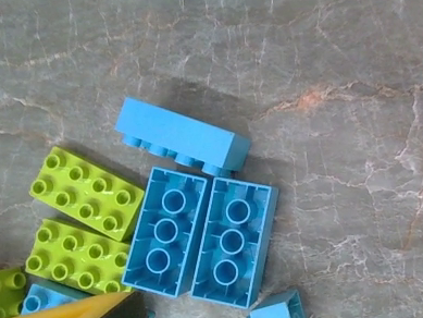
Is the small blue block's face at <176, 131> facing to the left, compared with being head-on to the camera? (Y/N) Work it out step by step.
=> Normal (right, down, forward): (-0.35, -0.11, -0.93)
Result: Y
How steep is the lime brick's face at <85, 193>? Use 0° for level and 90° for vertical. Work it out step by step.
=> Normal (right, down, forward): (-0.35, -0.10, -0.93)
Up: (-0.36, -0.10, -0.93)
Result: 1°
